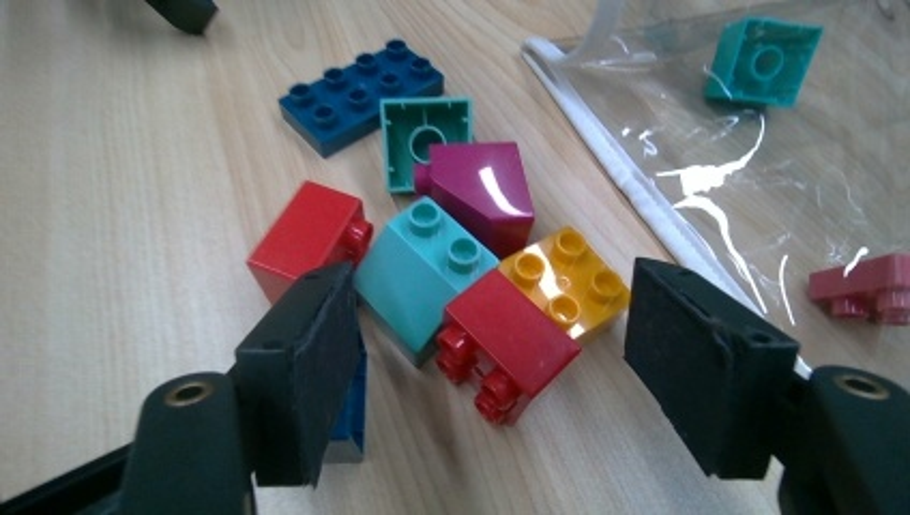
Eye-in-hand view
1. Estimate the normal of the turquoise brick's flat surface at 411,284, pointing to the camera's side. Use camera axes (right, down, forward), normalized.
[-0.44, 0.03, -0.90]
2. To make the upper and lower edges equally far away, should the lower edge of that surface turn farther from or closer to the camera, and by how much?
turn it closer to the camera by 5°
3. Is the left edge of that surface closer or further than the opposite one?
further
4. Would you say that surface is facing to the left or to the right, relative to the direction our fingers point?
to the left
